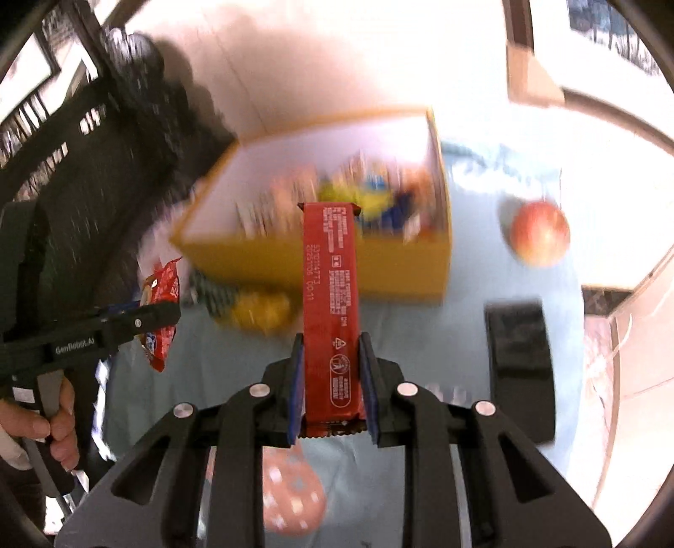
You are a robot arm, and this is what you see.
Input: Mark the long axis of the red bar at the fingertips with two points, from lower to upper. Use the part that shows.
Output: (333, 436) and (327, 201)
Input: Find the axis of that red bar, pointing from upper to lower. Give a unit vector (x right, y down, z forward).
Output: x=0.03, y=0.98, z=-0.22
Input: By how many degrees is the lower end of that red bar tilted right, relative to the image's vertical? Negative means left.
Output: 2
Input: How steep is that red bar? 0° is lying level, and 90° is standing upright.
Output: 19 degrees
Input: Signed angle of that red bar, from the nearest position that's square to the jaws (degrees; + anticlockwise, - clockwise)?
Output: 2
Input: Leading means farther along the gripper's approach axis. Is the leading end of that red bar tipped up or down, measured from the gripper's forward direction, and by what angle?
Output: 63 degrees up
